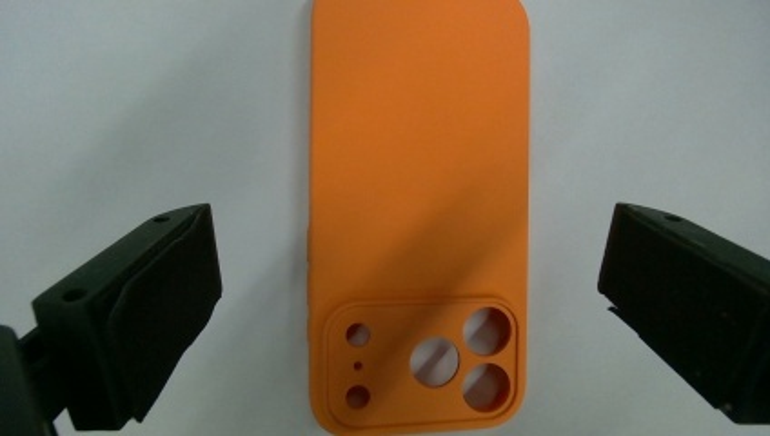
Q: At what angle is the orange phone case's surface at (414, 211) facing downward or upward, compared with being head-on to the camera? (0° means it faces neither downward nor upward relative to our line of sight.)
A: Up by 1 deg
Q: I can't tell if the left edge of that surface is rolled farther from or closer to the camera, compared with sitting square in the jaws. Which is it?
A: Closer
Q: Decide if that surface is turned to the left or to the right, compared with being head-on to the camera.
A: Right
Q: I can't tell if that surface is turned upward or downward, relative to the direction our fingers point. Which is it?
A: Up
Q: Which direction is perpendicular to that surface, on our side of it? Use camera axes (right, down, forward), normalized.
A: [0.15, 0.00, -0.99]
